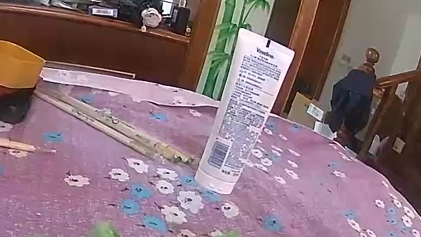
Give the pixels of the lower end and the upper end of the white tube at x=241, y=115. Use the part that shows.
x=210, y=191 and x=267, y=38
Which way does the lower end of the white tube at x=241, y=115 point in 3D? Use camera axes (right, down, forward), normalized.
[-0.36, 0.92, 0.16]
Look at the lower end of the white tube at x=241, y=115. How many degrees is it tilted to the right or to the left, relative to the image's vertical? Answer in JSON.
{"direction": "left", "degrees": 21}
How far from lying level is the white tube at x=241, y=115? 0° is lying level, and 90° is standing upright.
83 degrees
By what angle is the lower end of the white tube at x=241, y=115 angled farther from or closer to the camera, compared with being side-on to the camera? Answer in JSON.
{"direction": "farther", "degrees": 7}
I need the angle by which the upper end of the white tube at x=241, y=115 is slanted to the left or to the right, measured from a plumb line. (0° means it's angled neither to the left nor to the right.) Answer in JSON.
{"direction": "left", "degrees": 1}
